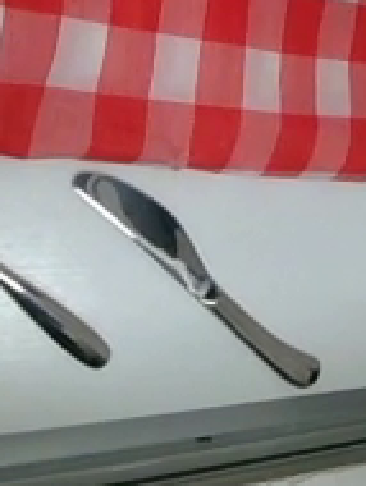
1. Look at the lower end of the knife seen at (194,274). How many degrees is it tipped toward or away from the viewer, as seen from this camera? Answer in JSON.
{"direction": "away", "degrees": 45}
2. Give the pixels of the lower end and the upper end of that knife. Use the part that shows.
(307,389) and (86,165)
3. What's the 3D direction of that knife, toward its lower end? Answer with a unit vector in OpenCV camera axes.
[0.53, 0.53, 0.67]
